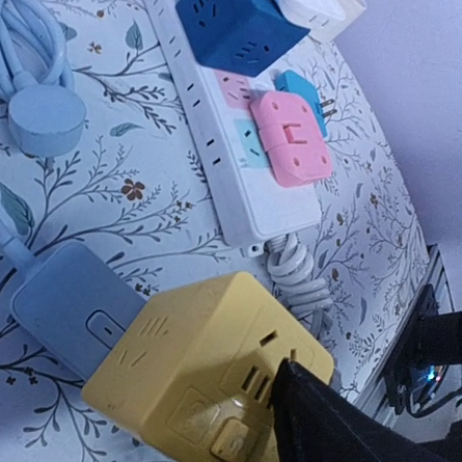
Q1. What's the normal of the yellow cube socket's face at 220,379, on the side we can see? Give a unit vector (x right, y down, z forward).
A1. x=0.58, y=-0.29, z=-0.76

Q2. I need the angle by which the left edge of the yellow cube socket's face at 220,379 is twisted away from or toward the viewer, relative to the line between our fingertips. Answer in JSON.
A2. {"direction": "toward", "degrees": 20}

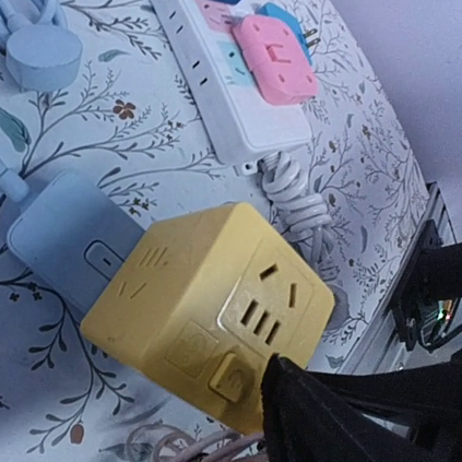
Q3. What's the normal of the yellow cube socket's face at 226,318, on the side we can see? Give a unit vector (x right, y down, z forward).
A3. x=0.60, y=-0.12, z=-0.79

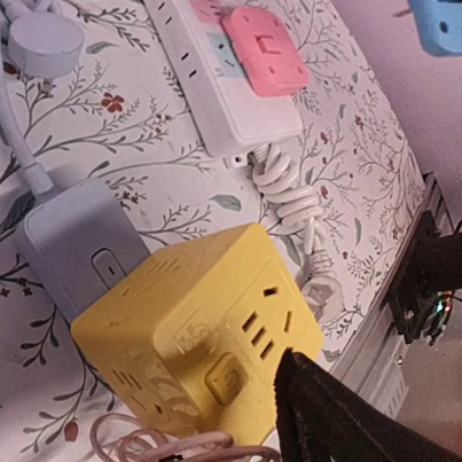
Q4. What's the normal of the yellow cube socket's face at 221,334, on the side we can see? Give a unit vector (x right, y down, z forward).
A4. x=0.68, y=-0.20, z=-0.71

